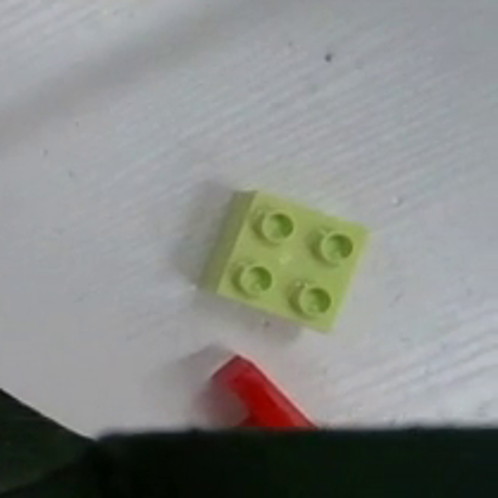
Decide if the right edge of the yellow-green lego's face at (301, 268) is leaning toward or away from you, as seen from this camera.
Away
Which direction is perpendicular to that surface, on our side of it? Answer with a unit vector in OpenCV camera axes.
x=0.23, y=0.03, z=-0.97
